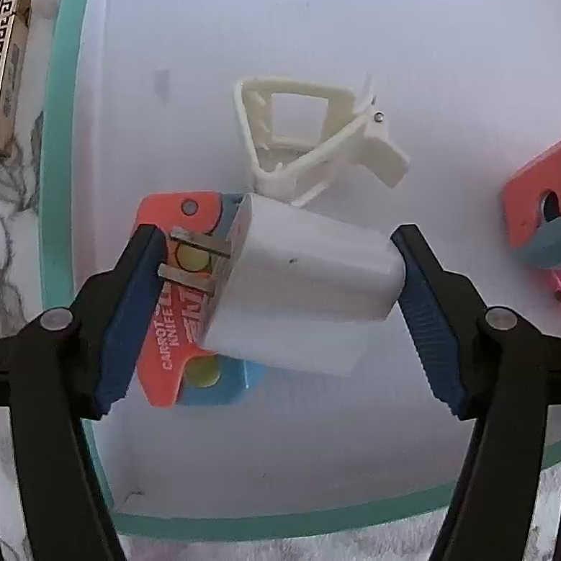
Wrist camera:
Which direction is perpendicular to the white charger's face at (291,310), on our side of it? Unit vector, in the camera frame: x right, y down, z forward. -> x=0.04, y=0.58, z=-0.81
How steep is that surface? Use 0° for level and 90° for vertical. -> 35°.
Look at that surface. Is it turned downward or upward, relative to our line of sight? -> Down.
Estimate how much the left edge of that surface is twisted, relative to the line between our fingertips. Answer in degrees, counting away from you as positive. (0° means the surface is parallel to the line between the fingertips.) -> -1
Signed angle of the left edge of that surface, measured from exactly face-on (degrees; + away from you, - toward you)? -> -5
